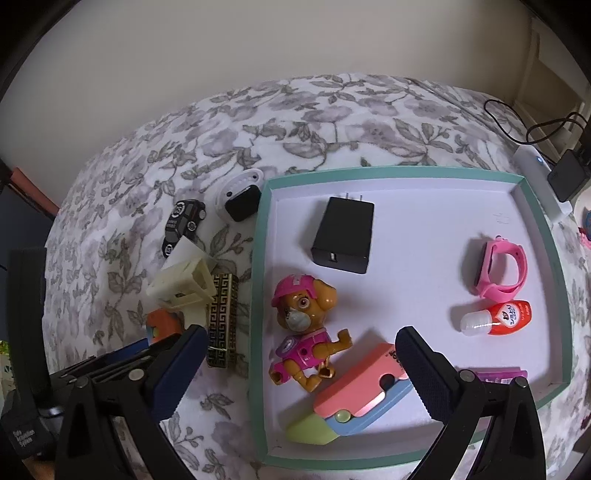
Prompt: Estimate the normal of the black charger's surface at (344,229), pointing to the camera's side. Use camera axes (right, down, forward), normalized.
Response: [-0.18, -0.51, -0.84]

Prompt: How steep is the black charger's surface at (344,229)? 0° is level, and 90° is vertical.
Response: 4 degrees

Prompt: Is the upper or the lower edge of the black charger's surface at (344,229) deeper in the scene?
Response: The upper edge

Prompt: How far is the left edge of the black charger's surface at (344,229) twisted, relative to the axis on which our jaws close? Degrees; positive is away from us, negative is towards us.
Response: 10

